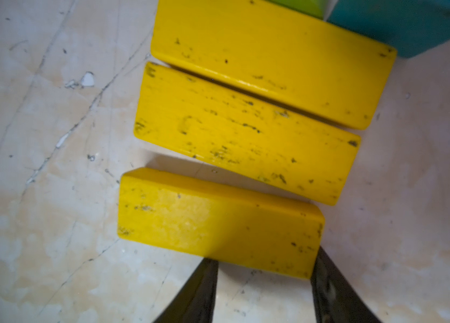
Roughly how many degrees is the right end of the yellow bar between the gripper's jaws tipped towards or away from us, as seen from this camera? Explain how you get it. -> Ends: right (322,247); left (111,200)
Axis, left to right (right, down, forward): [0.96, 0.20, -0.17]
Result: towards by 8°
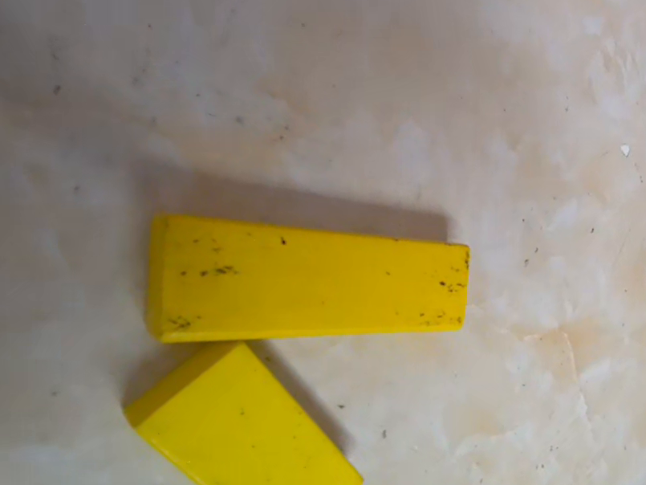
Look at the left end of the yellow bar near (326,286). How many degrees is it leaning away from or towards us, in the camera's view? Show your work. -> Ends: left (148,278); right (468,292)
Axis, right to left (right, down, forward): [-0.92, -0.08, -0.39]
Result: towards by 25°
